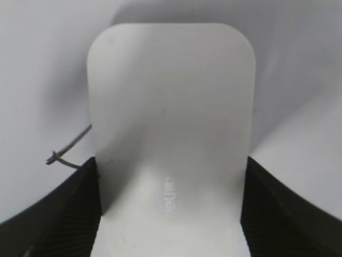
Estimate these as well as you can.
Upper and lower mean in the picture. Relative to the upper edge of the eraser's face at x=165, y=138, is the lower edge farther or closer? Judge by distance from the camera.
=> Farther.
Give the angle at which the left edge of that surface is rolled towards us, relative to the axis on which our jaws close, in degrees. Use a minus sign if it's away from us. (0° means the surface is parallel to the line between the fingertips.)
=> -2
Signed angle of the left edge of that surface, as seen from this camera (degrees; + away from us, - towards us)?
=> 2
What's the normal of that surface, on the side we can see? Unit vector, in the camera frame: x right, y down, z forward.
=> (-0.01, 0.34, -0.94)
